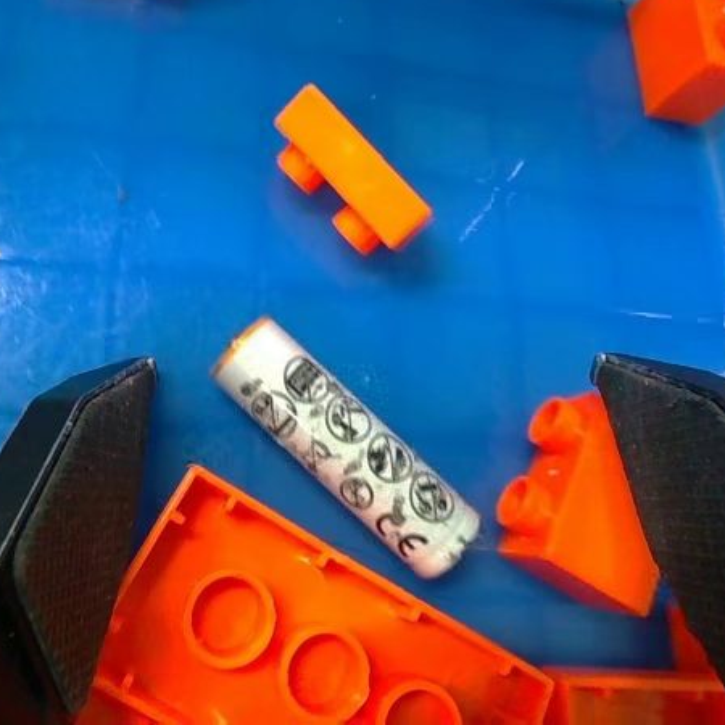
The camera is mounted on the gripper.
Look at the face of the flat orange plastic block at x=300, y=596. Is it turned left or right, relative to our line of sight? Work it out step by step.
Normal (right, down, forward): x=0.31, y=-0.30, z=-0.90
Result: right
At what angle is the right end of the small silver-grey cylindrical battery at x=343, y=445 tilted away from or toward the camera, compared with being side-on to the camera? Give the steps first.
Ends: right x=465, y=553; left x=230, y=344
Axis, left to right (right, down, forward): x=0.75, y=0.66, z=0.06
Result: 7 degrees away
